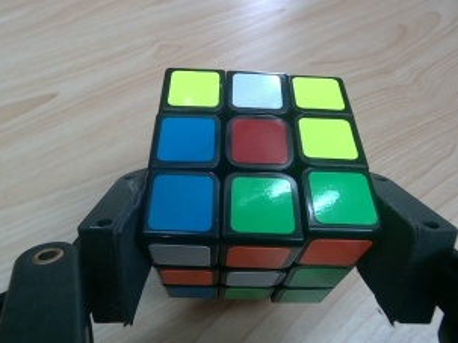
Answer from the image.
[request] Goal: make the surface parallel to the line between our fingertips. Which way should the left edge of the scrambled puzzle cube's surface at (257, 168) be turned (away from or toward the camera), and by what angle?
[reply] Turn it away from the camera by 1°
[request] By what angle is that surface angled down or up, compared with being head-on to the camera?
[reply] Up by 31°
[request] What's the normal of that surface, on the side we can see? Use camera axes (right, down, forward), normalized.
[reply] [0.04, -0.51, -0.86]
